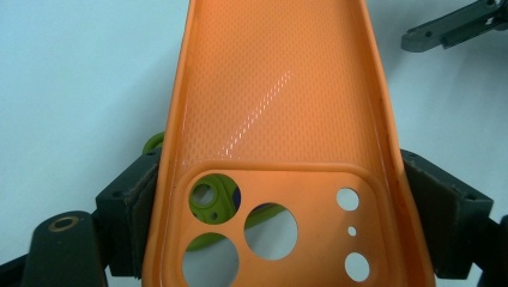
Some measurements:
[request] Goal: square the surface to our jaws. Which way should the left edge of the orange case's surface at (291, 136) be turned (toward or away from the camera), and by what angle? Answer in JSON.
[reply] {"turn": "away", "degrees": 3}
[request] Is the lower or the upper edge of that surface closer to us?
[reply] lower
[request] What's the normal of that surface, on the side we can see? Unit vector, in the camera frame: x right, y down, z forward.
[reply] x=0.05, y=-0.42, z=-0.90
